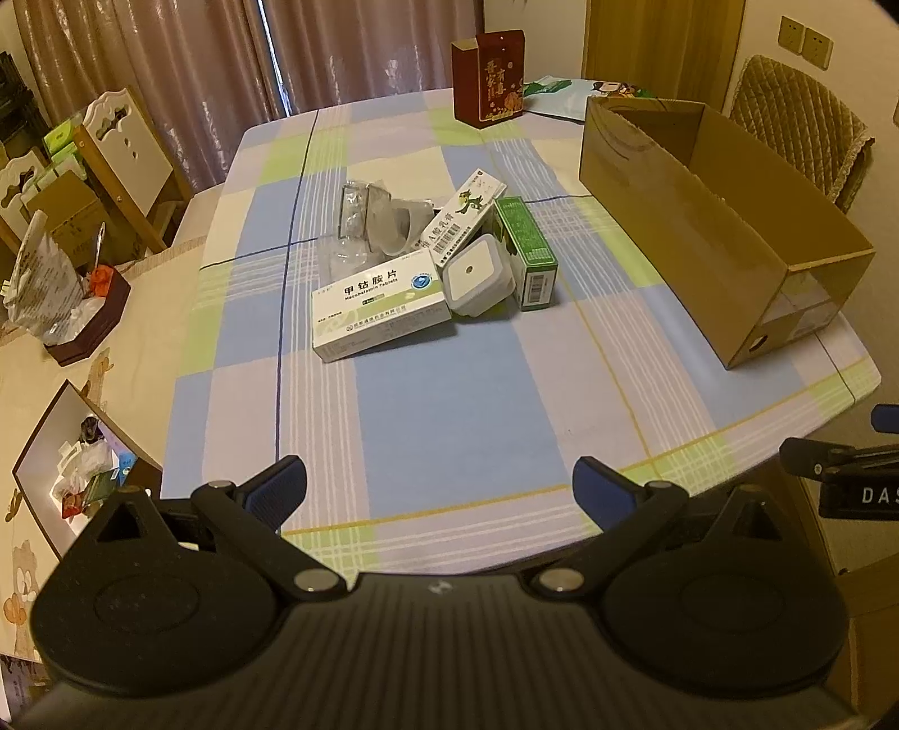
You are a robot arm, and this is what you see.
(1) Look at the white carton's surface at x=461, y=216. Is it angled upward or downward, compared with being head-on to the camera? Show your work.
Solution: Normal (right, down, forward): x=0.09, y=-0.18, z=-0.98
Result: Up.
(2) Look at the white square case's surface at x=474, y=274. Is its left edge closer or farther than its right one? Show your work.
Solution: Normal (right, down, forward): x=-0.67, y=-0.35, z=-0.66
Result: Farther.
